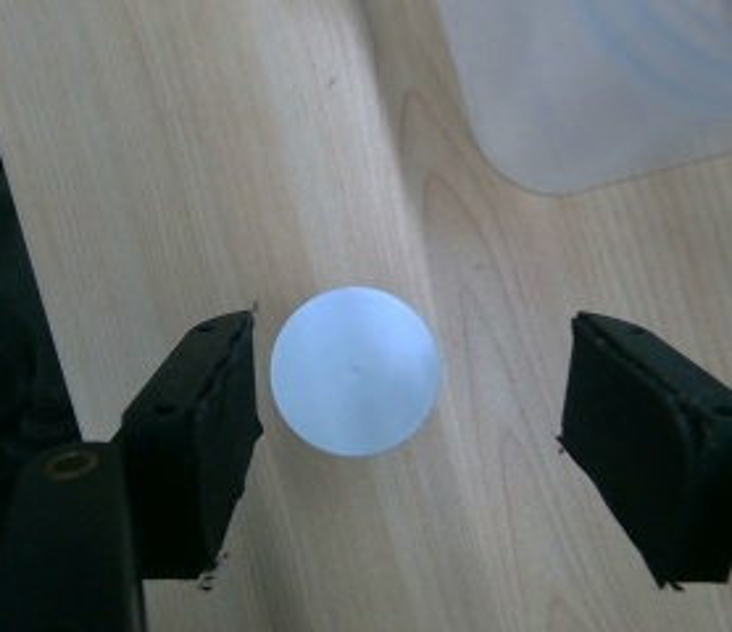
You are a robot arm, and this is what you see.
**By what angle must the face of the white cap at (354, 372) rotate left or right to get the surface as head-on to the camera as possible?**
Turn it 2 degrees left

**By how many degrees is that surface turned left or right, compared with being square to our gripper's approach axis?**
2 degrees right

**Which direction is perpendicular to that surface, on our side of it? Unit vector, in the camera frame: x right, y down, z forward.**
x=0.05, y=-0.13, z=-0.99

